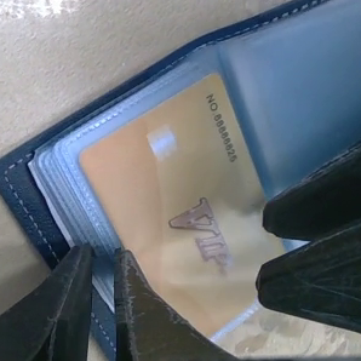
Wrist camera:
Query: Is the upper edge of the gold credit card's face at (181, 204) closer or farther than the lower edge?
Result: Closer.
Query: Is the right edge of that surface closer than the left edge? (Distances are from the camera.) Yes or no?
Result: No.
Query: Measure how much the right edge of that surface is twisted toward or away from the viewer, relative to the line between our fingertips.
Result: Away from the viewer by 22 degrees.
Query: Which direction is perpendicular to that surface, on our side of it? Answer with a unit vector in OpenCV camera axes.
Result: x=0.48, y=0.17, z=-0.86
